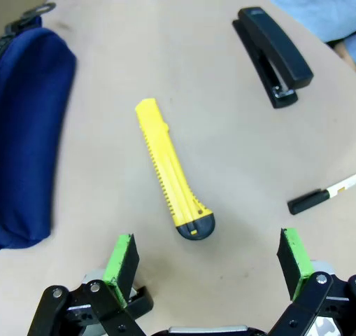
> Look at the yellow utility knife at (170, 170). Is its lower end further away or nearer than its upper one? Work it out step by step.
Ends: lower (198, 240); upper (143, 100)
Axis, upper to lower (right, down, forward): (0.36, 0.92, -0.16)
Result: Nearer.
